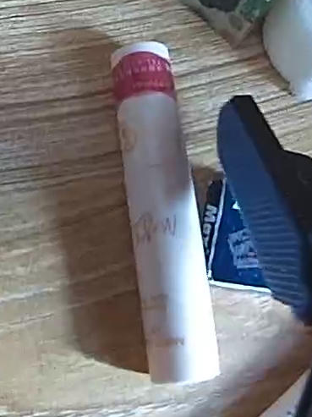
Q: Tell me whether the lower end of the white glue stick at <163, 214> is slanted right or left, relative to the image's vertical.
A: Right
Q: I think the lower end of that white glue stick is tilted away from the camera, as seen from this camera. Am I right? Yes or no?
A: No
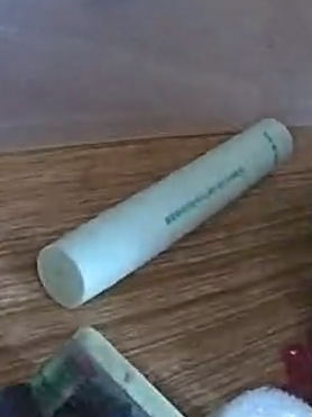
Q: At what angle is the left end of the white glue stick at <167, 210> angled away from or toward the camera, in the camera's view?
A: Toward by 50 deg
